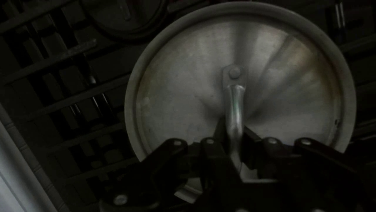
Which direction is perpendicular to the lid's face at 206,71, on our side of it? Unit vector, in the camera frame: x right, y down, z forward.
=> x=-0.20, y=0.09, z=-0.98
